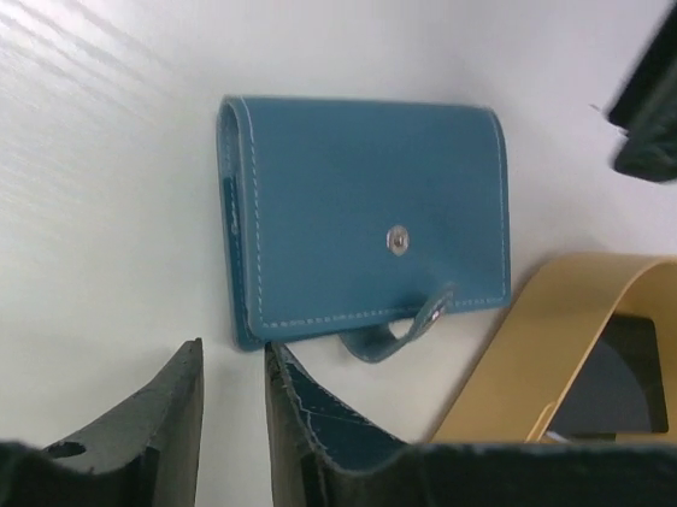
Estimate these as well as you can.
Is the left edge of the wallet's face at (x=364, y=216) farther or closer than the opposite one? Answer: closer
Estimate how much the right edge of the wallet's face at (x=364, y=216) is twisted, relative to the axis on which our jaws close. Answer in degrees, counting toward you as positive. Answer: -22
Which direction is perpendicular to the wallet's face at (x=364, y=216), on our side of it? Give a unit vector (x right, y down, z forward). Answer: (0.54, -0.03, -0.84)
